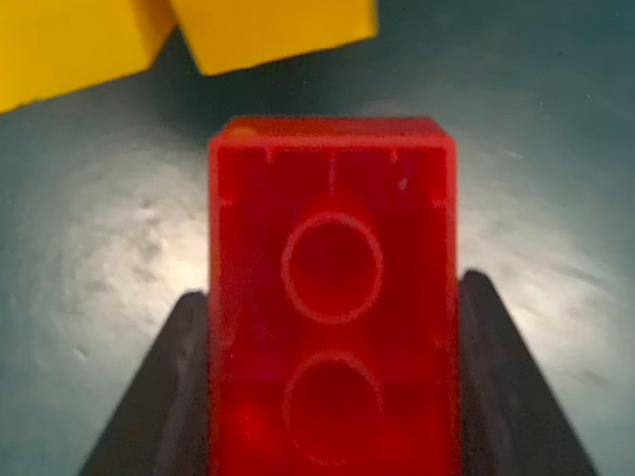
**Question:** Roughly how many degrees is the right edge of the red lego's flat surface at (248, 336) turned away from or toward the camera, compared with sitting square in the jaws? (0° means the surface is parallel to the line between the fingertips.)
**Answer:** Toward by 3°.

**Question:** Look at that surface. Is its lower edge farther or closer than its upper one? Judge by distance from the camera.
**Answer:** Farther.

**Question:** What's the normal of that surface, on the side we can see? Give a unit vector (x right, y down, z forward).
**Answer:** (-0.04, 0.36, -0.93)

